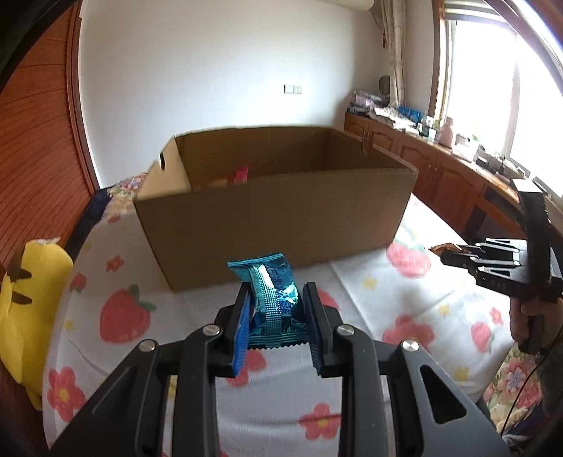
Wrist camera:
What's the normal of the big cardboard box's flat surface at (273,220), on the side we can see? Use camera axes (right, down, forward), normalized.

(0.30, 0.62, -0.73)

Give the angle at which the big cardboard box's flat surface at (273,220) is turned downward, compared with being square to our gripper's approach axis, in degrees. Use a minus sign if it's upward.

26

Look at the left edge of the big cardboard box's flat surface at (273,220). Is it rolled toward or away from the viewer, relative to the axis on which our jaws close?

toward

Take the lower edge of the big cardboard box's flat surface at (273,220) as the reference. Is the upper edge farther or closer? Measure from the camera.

closer

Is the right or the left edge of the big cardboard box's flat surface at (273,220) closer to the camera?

left

